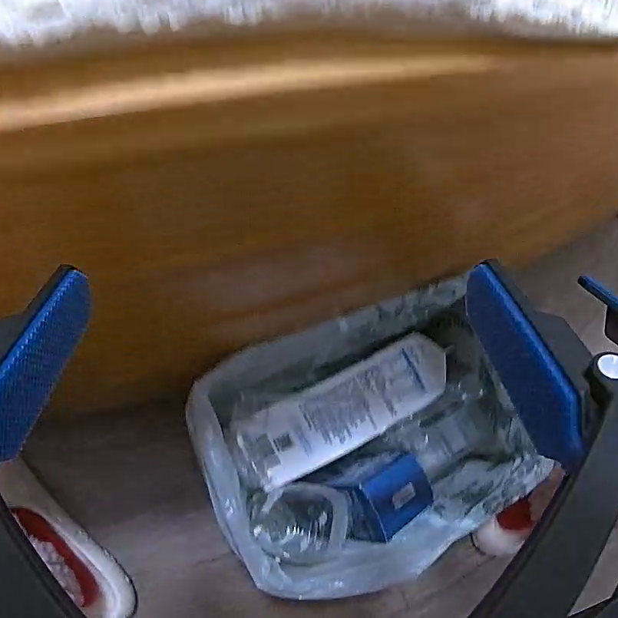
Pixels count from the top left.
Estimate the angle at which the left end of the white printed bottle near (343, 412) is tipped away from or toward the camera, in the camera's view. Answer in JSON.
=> {"direction": "toward", "degrees": 19}
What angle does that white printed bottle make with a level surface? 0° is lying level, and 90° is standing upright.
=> 2 degrees.
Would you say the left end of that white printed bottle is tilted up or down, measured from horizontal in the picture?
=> Down.
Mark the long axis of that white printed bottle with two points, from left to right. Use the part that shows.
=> (239, 467) and (441, 348)
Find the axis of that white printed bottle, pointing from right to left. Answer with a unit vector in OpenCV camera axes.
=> (-0.83, 0.42, -0.36)
